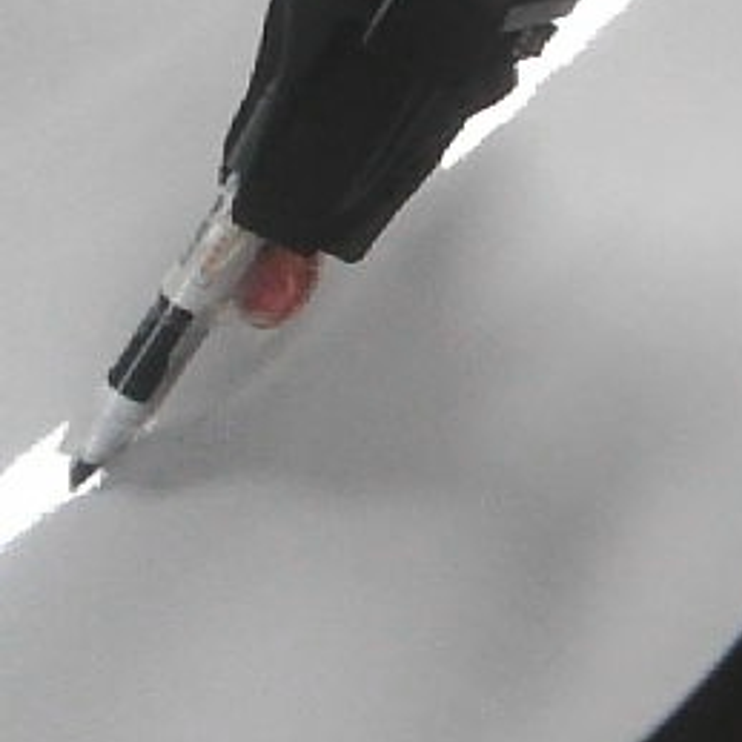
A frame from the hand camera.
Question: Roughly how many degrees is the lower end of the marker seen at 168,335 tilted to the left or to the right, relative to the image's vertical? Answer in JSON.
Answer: {"direction": "left", "degrees": 31}

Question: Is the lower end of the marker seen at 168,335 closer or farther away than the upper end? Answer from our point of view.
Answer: farther away

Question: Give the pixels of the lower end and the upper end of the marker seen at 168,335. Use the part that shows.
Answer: 75,489 and 255,189

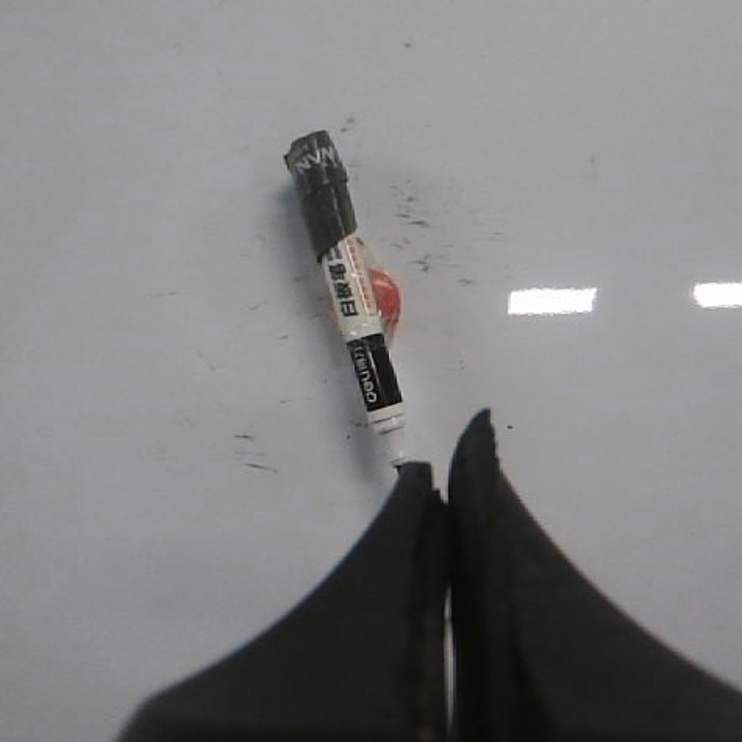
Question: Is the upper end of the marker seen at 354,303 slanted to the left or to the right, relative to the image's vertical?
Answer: left

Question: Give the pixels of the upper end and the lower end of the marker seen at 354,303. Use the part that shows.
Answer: 305,134 and 400,465

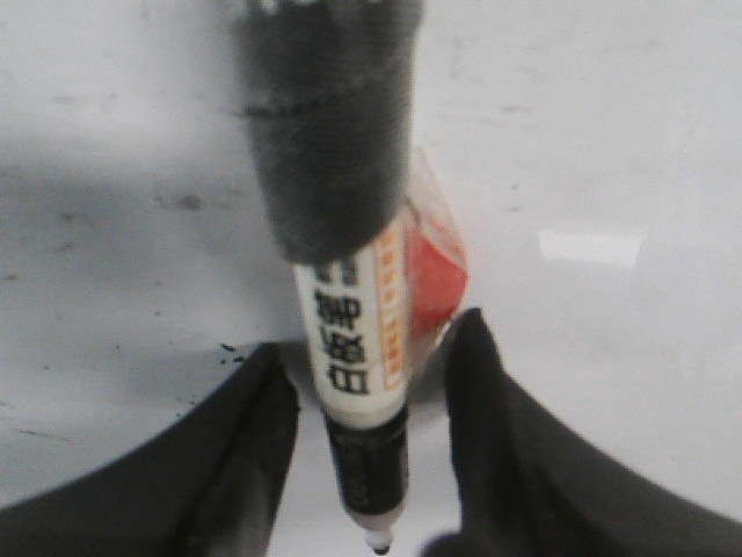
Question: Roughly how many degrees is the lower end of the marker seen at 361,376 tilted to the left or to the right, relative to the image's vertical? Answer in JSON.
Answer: {"direction": "right", "degrees": 4}

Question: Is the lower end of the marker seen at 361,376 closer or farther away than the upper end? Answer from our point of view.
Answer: farther away

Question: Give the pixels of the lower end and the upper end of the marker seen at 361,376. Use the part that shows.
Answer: 373,554 and 351,220

